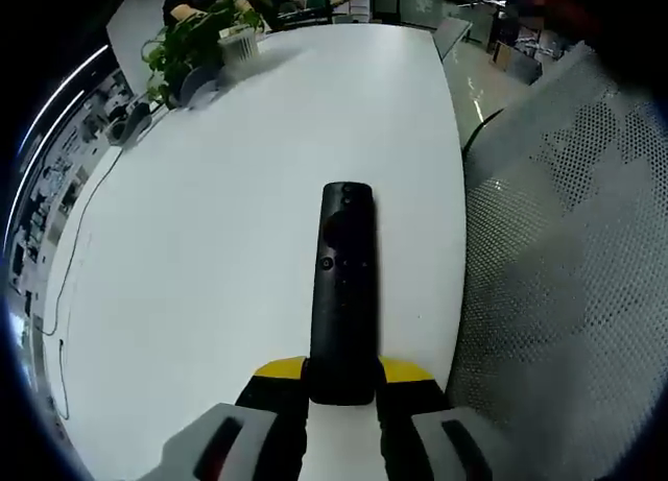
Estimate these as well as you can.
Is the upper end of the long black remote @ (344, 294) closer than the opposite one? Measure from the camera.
No
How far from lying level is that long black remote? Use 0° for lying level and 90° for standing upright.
1 deg
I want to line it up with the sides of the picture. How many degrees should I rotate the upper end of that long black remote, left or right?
Turn it left by 2 deg
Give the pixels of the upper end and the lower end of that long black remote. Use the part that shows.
(347, 182) and (341, 404)
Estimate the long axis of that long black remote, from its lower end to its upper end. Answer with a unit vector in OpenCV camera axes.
(0.05, -0.90, 0.44)
